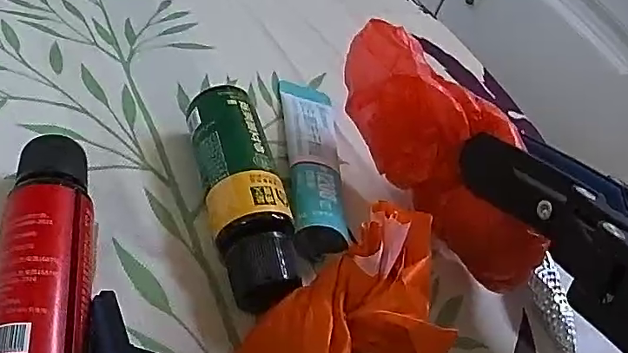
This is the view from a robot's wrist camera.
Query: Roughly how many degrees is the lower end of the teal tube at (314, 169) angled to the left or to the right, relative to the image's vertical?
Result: 7 degrees right.
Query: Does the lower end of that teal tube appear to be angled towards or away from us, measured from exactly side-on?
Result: Towards.
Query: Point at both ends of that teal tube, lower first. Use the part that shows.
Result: (322, 262) and (300, 76)
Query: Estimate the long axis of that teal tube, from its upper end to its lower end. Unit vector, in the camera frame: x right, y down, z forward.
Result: x=0.07, y=0.59, z=-0.80
